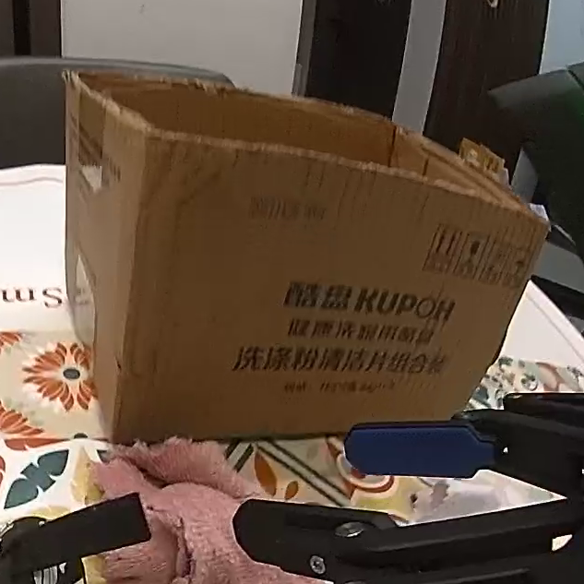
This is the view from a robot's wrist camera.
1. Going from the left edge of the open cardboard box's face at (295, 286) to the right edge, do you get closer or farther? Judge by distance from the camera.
farther
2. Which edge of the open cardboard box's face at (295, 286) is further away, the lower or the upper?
lower
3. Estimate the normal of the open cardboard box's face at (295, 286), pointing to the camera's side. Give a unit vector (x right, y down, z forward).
x=0.42, y=0.53, z=-0.74
